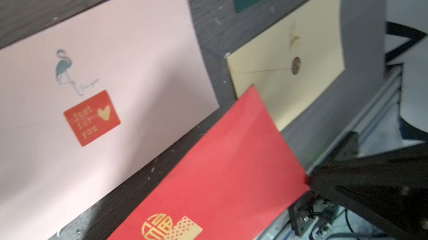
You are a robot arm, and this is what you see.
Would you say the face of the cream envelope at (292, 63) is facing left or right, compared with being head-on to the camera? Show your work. Normal (right, down, forward): (0.73, 0.00, -0.68)
Result: Right.
